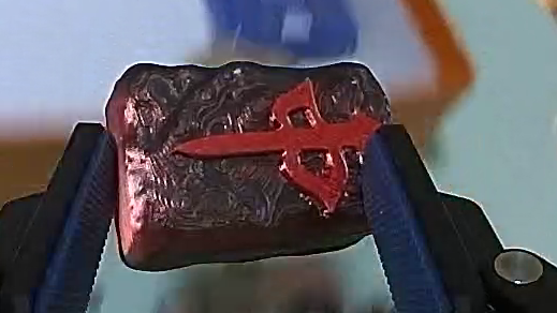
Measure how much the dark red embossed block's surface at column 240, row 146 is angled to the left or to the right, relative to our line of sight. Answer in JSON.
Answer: {"direction": "right", "degrees": 15}
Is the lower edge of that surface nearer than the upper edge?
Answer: Yep
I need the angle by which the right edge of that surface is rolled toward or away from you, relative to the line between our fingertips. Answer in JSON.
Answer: {"direction": "away", "degrees": 13}
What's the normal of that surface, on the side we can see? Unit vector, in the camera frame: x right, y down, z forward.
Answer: x=0.29, y=-0.33, z=-0.90
